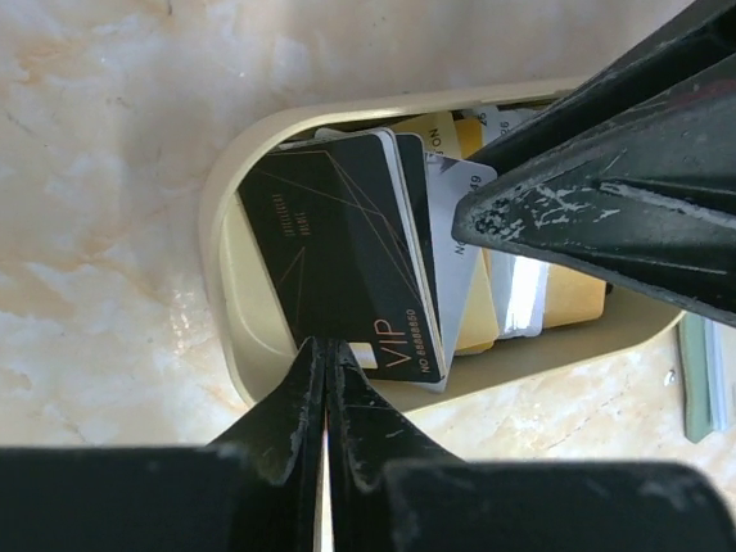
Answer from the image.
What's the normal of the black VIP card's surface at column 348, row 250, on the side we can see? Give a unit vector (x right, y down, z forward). (-0.40, 0.47, -0.78)
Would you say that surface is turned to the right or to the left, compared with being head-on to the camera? Left
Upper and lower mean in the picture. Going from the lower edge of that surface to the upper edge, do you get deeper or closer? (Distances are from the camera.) Closer
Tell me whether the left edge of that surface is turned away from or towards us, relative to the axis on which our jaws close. Away
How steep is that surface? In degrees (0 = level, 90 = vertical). 48 degrees
